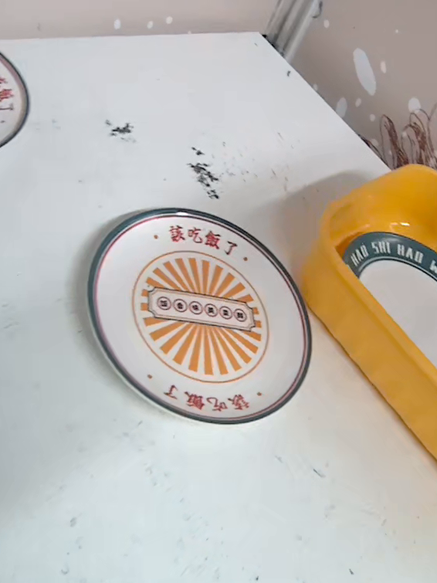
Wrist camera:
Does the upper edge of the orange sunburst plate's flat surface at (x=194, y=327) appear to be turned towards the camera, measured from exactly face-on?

No

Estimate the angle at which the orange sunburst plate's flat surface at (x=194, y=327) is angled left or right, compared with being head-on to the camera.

Right by 23 deg

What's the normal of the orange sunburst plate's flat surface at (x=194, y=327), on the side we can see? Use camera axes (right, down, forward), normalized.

[0.37, -0.58, -0.73]

